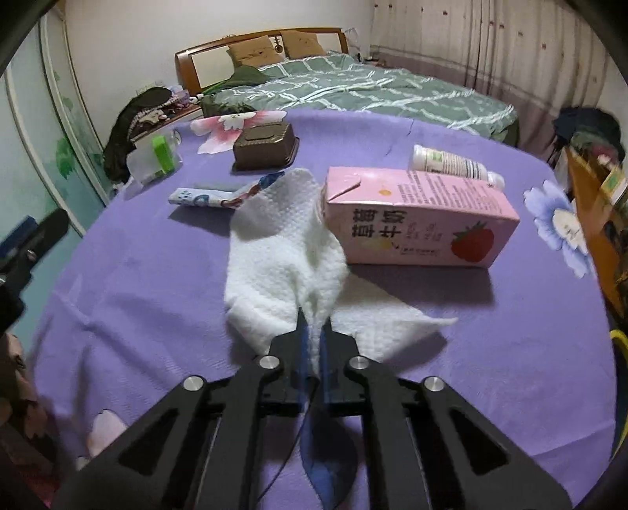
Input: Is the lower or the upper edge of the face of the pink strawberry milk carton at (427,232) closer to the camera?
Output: Upper.
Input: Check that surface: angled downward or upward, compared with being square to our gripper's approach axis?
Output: Down.
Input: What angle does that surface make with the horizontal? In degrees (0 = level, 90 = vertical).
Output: 86°.
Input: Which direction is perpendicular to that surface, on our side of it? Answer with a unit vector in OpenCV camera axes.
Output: [-0.16, 0.74, -0.66]
